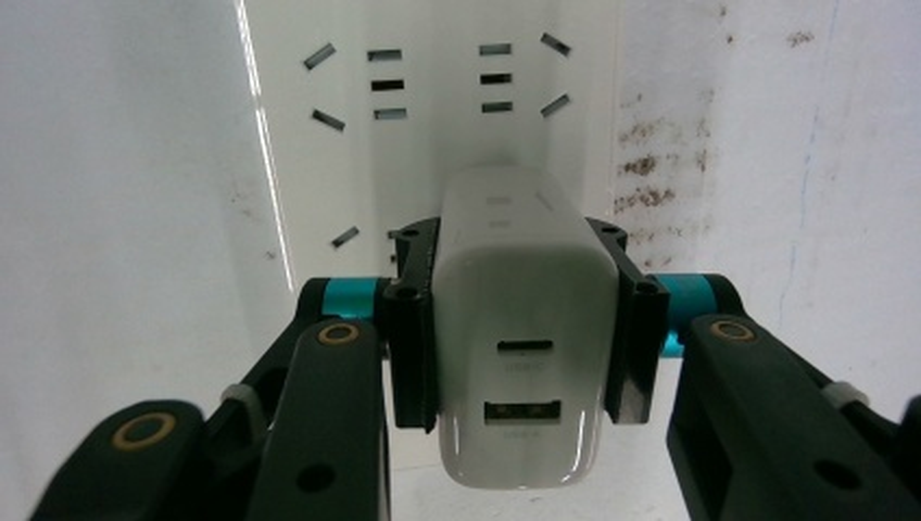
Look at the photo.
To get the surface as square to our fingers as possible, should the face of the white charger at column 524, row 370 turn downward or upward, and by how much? Turn it up by 3 degrees
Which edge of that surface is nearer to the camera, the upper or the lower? Upper
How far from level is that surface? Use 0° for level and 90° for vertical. 6 degrees
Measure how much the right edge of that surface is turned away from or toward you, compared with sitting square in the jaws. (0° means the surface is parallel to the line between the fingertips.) Away by 1 degree
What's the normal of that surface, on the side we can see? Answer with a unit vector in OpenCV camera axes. x=0.03, y=0.36, z=-0.93
